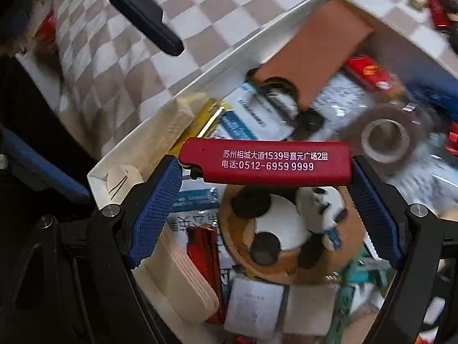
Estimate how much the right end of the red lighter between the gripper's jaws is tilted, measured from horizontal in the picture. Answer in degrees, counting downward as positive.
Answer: 4
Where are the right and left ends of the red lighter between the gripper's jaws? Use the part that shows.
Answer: <351, 166> and <178, 155>
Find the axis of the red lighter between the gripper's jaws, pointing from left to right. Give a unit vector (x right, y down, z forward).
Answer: (0.98, 0.09, -0.17)
